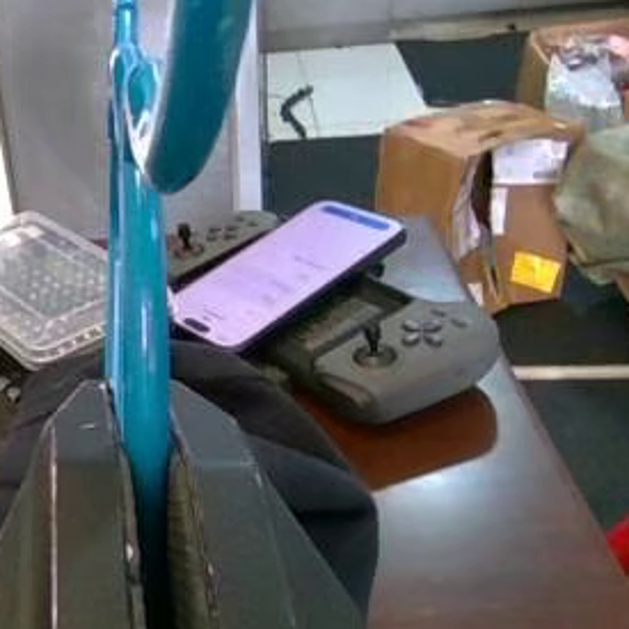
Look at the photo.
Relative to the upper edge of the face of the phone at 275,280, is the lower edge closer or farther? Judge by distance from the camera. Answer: closer
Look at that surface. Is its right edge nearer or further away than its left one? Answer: nearer
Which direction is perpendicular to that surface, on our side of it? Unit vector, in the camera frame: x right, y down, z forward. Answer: x=-0.08, y=-0.80, z=-0.59
